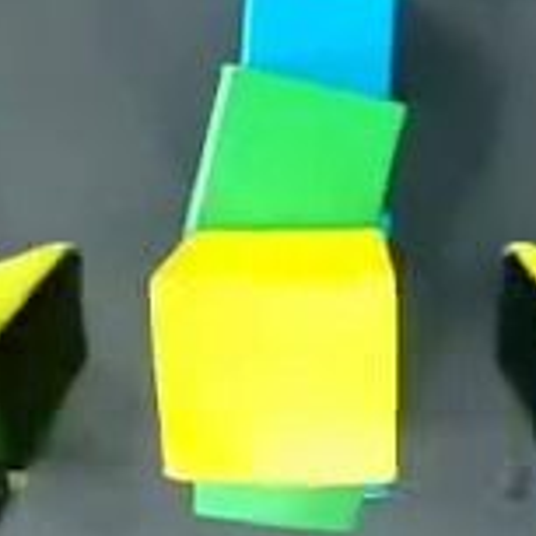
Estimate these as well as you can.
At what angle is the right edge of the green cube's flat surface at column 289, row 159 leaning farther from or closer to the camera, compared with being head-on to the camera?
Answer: 4° closer.
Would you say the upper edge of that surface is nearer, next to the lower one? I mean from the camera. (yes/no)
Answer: Yes.
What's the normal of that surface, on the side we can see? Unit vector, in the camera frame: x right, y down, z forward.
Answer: [-0.09, 0.28, -0.95]
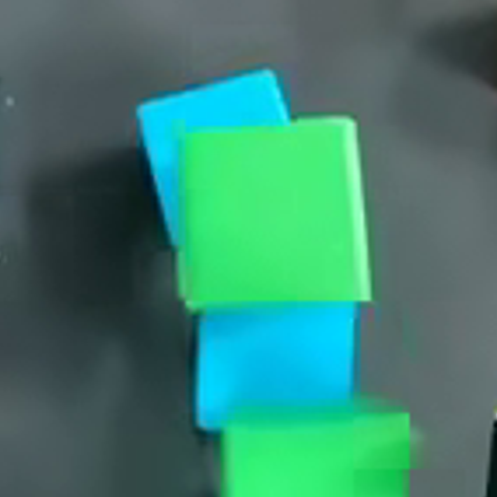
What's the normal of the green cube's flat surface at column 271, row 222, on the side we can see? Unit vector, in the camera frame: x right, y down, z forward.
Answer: [0.02, -0.08, -1.00]
